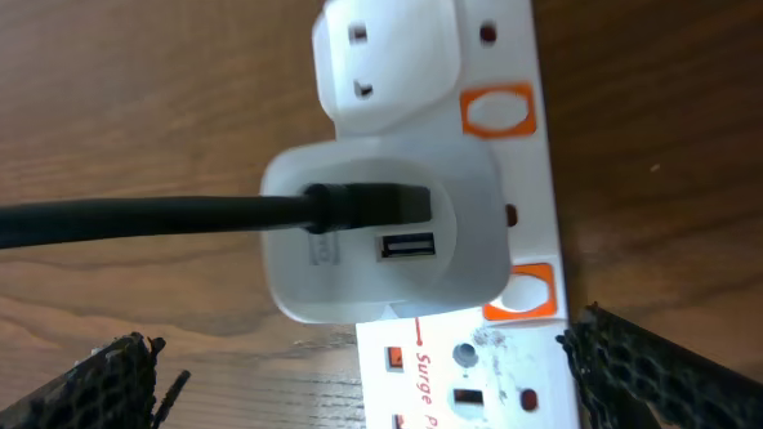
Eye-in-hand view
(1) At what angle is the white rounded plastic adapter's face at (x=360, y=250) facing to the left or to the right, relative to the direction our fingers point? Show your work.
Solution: Normal (right, down, forward): x=-0.31, y=0.06, z=-0.95
Fingers: x=-0.07, y=-0.43, z=0.90
Result: Left by 24°
